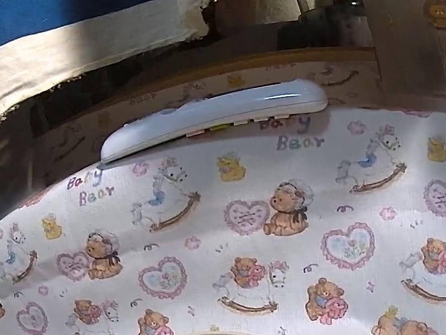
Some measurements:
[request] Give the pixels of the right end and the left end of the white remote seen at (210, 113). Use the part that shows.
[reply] (326, 95) and (98, 153)
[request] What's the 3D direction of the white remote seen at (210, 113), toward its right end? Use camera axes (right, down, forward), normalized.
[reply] (0.95, -0.18, -0.26)
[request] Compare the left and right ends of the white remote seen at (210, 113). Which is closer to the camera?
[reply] Right
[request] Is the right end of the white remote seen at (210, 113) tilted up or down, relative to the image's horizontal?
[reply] Up
